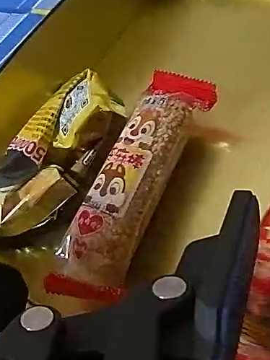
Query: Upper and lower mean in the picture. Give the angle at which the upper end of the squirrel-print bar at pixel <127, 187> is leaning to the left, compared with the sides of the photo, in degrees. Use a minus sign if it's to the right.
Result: -25
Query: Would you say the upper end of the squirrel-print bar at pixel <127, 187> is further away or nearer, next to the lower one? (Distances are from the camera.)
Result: further away
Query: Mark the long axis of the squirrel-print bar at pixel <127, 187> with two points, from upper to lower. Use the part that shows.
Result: <187, 68> and <75, 307>
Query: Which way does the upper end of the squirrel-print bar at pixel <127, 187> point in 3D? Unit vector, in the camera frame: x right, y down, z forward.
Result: [0.42, -0.85, 0.32]
